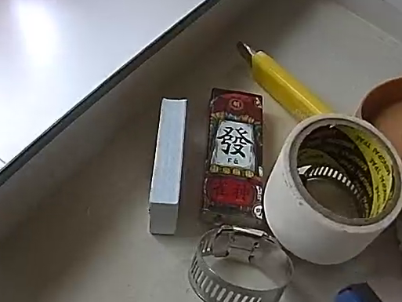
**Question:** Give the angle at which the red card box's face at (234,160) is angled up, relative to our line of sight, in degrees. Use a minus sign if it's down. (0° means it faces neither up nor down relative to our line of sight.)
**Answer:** 36

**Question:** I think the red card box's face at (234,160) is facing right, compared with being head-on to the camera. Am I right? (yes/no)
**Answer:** Yes

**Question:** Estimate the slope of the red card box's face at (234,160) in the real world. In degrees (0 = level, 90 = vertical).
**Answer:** 4 deg

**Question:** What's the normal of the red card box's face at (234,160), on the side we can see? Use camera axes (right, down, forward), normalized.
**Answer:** x=0.14, y=-0.60, z=-0.79

